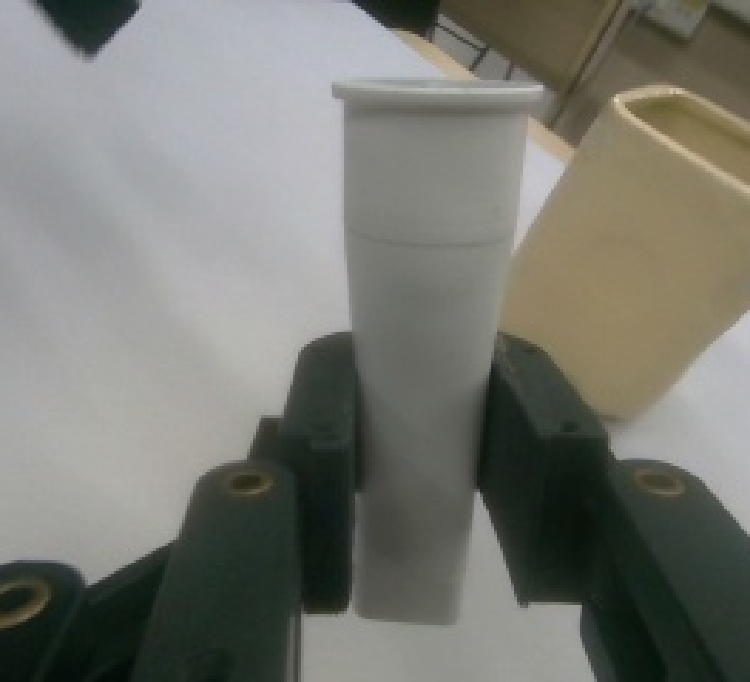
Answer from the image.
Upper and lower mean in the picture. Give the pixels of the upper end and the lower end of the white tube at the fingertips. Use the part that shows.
(430, 80) and (414, 622)
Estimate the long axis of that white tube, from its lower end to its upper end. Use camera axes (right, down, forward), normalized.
(-0.01, -0.91, -0.41)
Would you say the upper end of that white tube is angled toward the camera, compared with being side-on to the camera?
yes
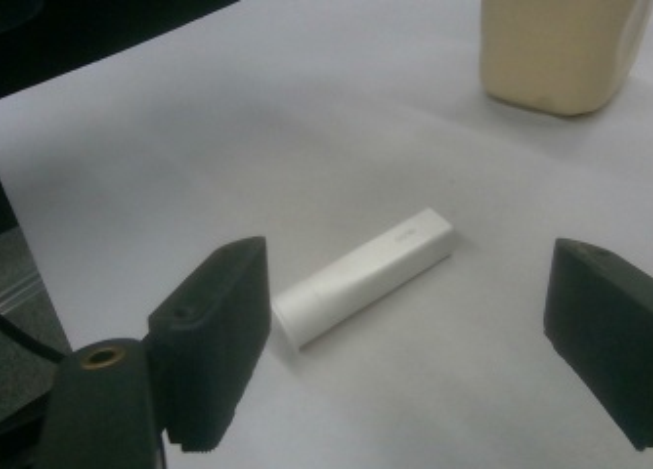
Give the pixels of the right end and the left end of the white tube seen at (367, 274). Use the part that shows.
(451, 225) and (280, 325)
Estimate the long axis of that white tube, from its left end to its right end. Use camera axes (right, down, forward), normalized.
(0.86, -0.46, 0.22)
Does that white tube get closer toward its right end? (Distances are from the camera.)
no
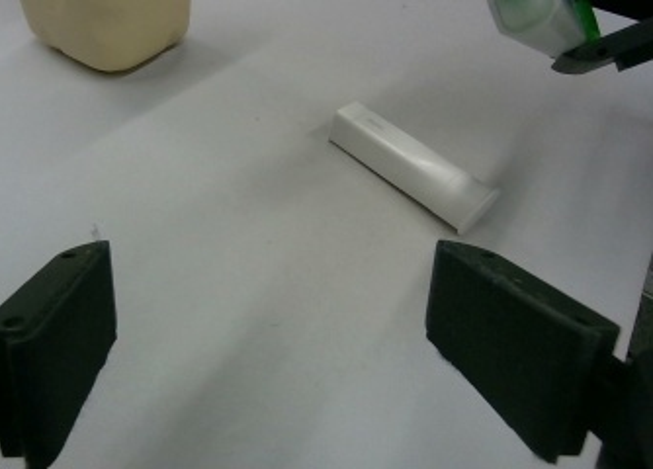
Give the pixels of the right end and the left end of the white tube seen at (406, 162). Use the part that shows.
(482, 213) and (335, 115)
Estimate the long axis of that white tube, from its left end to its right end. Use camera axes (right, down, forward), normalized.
(0.72, 0.62, -0.32)
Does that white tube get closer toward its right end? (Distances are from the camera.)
yes
